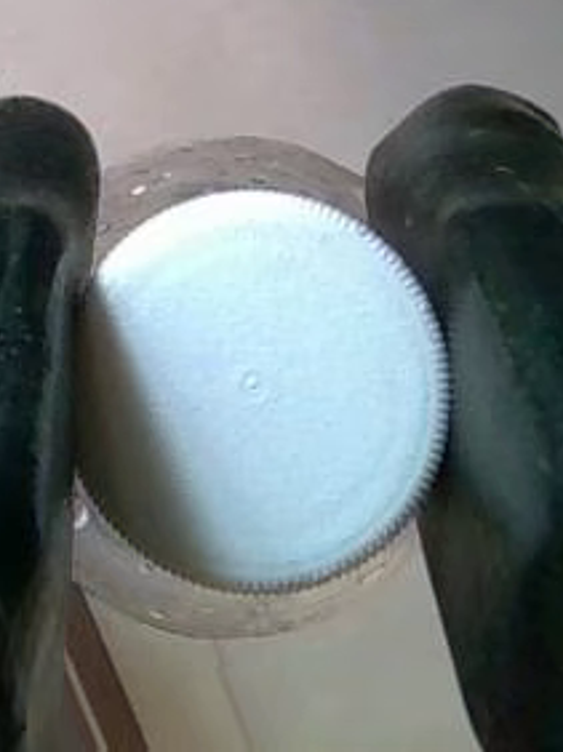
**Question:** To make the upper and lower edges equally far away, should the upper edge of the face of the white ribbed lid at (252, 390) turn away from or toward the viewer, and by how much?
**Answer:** Turn it away from the viewer by 6 degrees.

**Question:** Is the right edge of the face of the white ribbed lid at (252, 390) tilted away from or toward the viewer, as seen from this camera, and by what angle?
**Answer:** Toward by 4 degrees.

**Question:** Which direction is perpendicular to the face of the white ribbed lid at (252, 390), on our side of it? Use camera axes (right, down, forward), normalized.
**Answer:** [-0.05, 0.09, -1.00]

